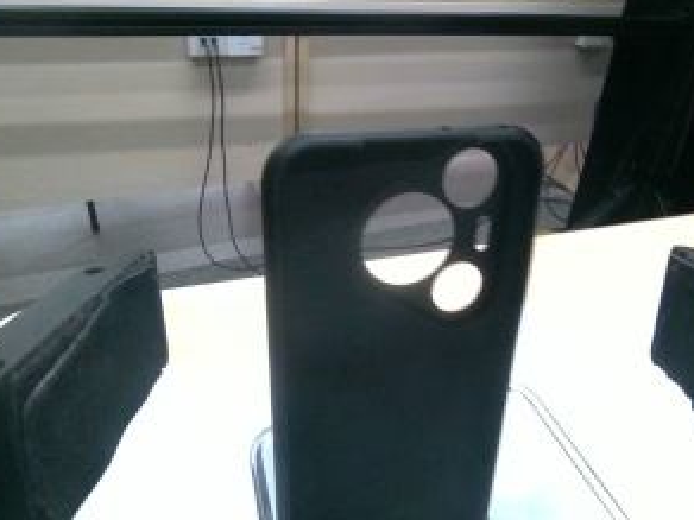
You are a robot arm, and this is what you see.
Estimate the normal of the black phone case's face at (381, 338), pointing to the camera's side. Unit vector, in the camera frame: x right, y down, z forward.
[0.30, 0.36, -0.88]
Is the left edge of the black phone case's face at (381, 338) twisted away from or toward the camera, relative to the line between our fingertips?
Toward.
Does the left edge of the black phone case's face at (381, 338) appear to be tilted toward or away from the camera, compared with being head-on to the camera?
Toward.
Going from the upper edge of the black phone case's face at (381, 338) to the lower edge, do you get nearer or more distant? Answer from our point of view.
More distant.
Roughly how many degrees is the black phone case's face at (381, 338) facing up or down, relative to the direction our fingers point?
Down by 1 degree.
